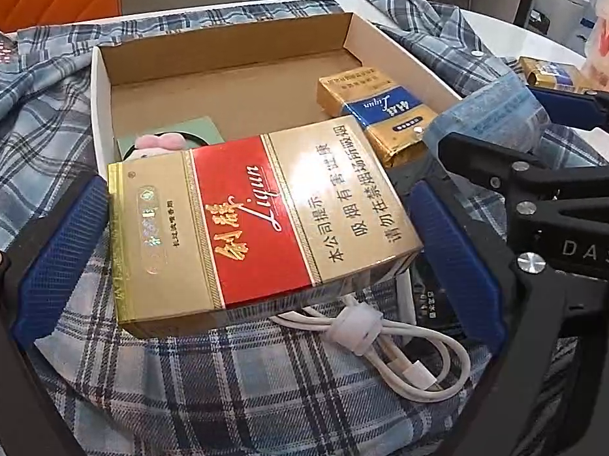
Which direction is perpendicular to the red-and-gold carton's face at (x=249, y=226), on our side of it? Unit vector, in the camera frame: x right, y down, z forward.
(0.08, -0.45, -0.89)
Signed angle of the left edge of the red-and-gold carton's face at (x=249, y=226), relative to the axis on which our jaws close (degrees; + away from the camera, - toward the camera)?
2
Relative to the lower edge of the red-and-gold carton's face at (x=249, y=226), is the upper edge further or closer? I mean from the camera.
Further.
